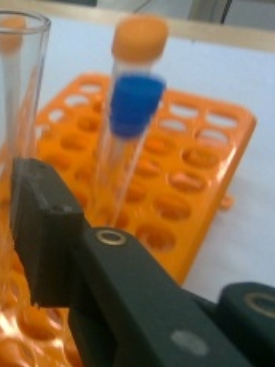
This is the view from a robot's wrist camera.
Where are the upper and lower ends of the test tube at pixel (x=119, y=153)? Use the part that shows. (x=139, y=74) and (x=100, y=227)
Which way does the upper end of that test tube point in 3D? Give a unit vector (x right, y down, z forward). [0.20, -0.69, -0.69]
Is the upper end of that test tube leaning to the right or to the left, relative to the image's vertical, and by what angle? To the right by 14 deg.
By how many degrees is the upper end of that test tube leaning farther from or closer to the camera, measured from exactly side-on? Closer to the camera by 42 deg.
